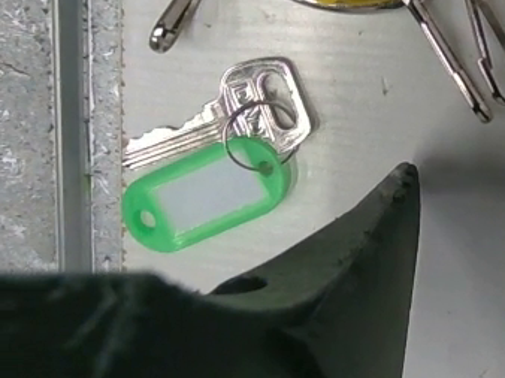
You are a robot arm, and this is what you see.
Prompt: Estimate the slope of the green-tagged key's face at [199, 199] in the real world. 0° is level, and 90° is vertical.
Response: 1°.

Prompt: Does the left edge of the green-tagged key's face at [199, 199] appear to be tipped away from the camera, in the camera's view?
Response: Yes.

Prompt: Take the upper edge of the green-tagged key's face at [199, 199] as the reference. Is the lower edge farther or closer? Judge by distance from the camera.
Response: Farther.

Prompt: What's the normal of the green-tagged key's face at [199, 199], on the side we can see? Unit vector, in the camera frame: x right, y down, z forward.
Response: (-0.38, 0.31, -0.87)

